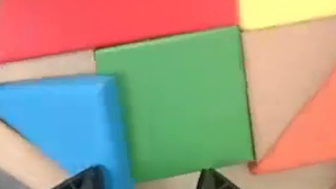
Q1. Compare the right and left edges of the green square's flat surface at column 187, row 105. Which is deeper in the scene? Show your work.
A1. Normal (right, down, forward): (0.12, 0.24, -0.96)
Result: Right

